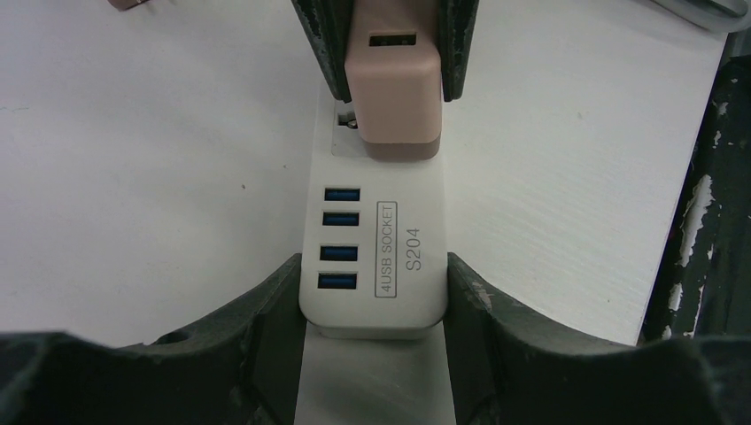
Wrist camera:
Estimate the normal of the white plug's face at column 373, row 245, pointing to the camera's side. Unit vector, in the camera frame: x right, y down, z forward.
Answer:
(-0.05, -0.37, -0.93)
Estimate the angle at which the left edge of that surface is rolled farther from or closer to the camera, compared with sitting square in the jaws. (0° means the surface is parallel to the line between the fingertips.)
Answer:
2 degrees farther
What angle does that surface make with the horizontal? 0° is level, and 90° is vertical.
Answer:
1 degree
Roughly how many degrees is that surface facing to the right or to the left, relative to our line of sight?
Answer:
3 degrees left
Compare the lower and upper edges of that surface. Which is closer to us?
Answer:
lower
